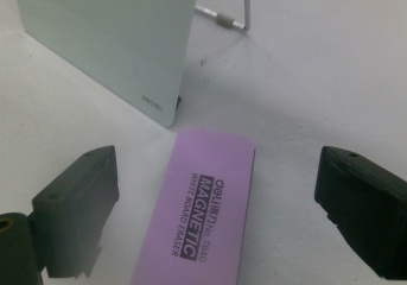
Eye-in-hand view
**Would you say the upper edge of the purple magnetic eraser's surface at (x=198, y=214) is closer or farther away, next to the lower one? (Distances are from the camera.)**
farther away

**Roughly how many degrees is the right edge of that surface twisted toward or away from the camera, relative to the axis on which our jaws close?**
toward the camera by 2 degrees

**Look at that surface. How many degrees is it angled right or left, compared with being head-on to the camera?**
left by 1 degree

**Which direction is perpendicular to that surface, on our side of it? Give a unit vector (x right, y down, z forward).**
(0.00, -0.52, -0.86)

